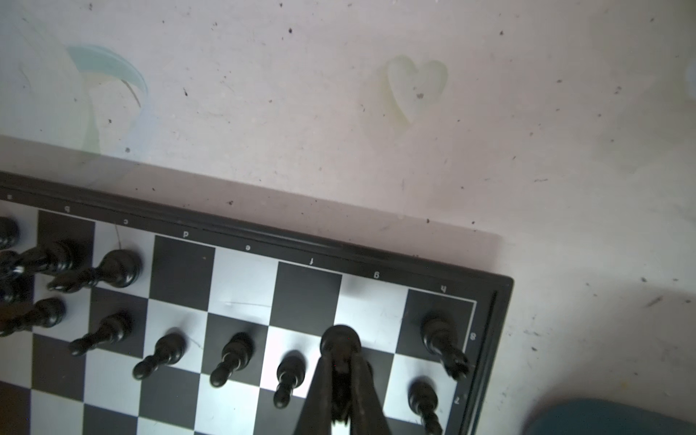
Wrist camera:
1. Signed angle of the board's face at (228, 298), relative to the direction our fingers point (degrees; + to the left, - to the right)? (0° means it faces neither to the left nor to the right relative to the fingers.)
5
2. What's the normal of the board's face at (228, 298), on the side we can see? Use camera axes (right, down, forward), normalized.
x=-0.04, y=0.06, z=-1.00
